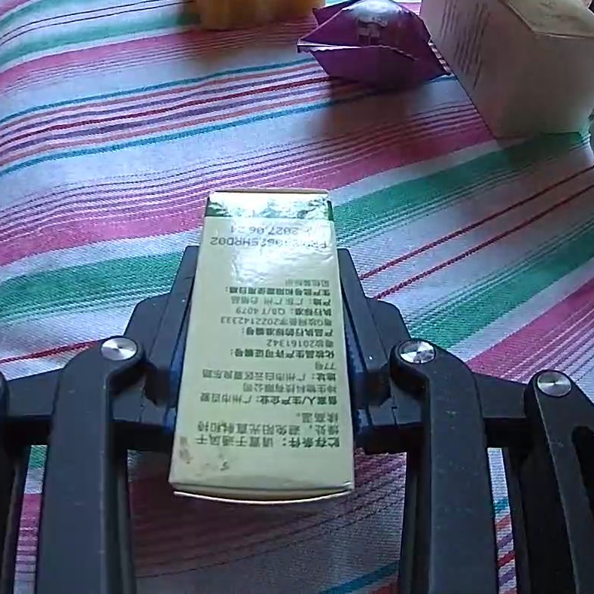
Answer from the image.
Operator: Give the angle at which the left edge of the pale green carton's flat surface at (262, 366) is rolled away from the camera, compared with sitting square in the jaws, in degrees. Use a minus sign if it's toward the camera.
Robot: 0
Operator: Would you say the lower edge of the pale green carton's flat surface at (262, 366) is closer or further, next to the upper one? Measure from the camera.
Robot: closer
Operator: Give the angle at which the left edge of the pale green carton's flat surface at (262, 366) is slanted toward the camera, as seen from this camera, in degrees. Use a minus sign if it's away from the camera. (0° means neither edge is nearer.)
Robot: 0
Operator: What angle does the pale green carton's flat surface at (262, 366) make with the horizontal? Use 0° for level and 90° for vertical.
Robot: 8°
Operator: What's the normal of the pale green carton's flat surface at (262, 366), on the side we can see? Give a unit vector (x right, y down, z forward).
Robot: (0.06, -0.56, -0.83)
